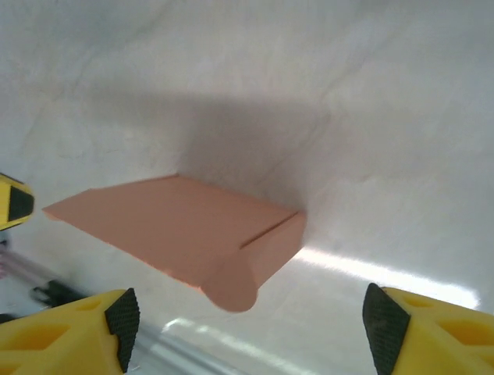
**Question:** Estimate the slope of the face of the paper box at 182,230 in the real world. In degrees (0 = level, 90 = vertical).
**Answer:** 90 degrees

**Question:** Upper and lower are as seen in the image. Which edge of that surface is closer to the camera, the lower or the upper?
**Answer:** lower

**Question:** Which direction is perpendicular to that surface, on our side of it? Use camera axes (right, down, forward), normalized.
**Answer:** x=0.12, y=-0.95, z=-0.28

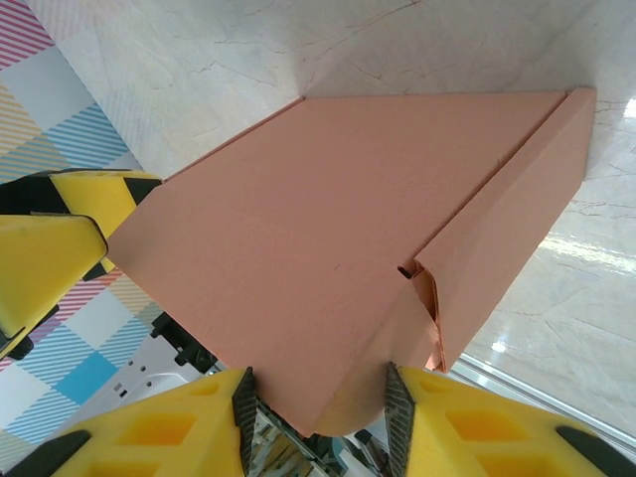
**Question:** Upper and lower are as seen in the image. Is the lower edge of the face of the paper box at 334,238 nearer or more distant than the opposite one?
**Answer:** nearer

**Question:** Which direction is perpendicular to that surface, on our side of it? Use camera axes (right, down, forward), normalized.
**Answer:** x=-0.32, y=-0.73, z=-0.61

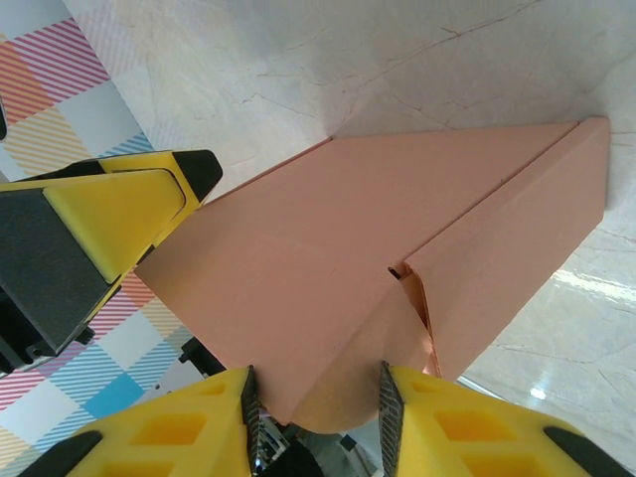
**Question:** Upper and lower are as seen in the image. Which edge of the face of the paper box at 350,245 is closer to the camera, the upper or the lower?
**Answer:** lower

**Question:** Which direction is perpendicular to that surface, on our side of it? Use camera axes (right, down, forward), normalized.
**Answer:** x=-0.33, y=-0.82, z=-0.46

